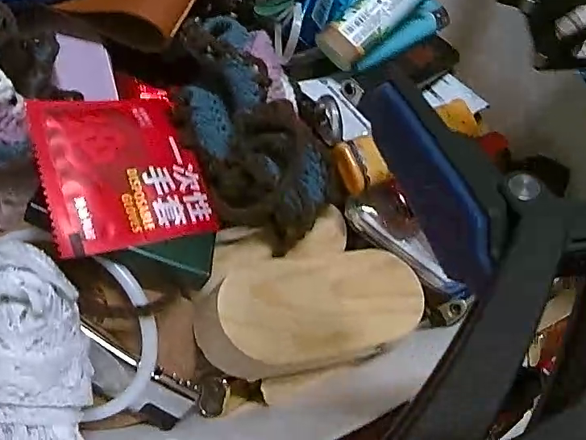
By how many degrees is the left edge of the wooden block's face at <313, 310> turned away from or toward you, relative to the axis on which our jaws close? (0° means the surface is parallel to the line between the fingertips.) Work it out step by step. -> Normal (right, down, forward): (0.47, -0.47, -0.75)
Line between the fingertips: (0.97, -0.07, 0.25)
Result: 18 degrees toward me.
